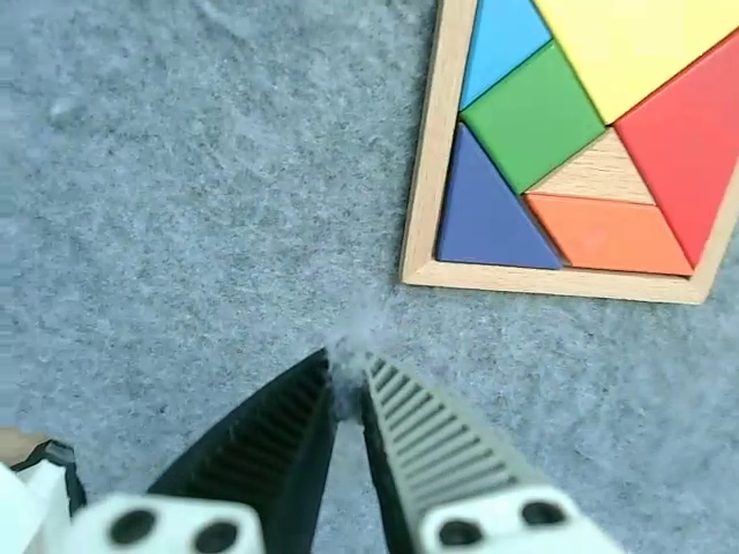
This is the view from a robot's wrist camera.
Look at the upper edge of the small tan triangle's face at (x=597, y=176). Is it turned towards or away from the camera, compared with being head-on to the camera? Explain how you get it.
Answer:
Normal (right, down, forward): [0.08, 0.38, -0.92]
Result: Towards the camera
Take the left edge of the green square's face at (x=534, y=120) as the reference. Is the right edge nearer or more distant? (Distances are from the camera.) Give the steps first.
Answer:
Normal (right, down, forward): [0.08, 0.38, -0.92]
Result: More distant
